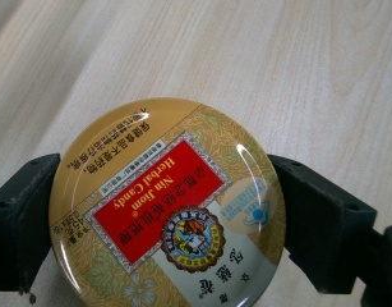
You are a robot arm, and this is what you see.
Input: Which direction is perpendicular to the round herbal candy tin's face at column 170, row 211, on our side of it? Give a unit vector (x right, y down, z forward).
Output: x=0.19, y=-0.24, z=-0.95
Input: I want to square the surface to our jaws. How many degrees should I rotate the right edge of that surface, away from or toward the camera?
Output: turn it away from the camera by 1 degree
